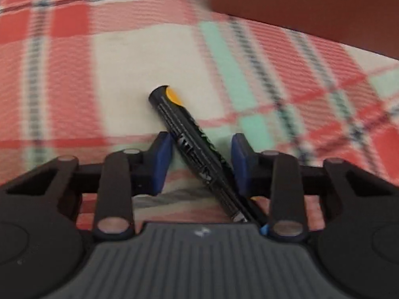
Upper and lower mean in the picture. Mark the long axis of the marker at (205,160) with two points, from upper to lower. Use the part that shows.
(157,88) and (256,231)
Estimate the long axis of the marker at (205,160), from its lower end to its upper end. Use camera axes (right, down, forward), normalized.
(-0.53, -0.79, 0.31)
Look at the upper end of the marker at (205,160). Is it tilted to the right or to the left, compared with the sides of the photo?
Left.
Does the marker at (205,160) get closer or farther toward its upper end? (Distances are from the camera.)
Farther.
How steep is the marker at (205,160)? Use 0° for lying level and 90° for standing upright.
3 degrees.
